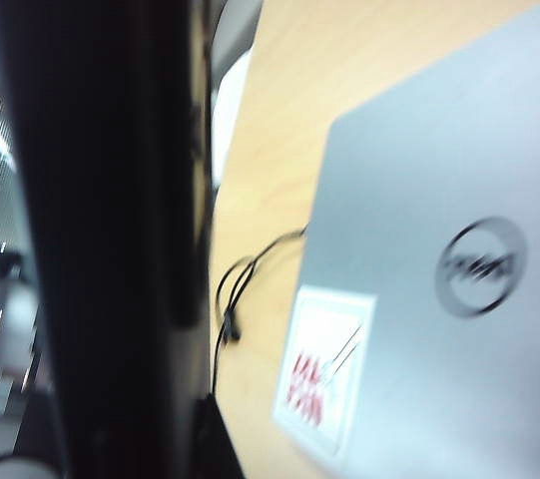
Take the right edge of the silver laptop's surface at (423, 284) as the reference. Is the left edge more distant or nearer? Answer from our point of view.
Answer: More distant
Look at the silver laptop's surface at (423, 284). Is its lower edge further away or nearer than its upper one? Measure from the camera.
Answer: Nearer
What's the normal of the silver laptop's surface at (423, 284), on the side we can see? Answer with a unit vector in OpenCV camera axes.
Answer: (-0.89, -0.23, -0.38)
